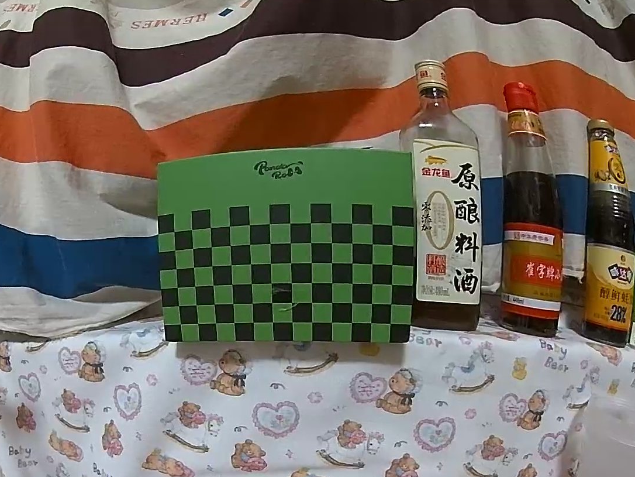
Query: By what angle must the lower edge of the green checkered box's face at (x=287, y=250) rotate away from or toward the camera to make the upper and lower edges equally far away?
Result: 0 degrees
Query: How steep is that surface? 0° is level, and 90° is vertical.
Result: 86 degrees
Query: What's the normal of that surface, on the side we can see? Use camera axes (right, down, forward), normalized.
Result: [0.00, -0.04, -1.00]
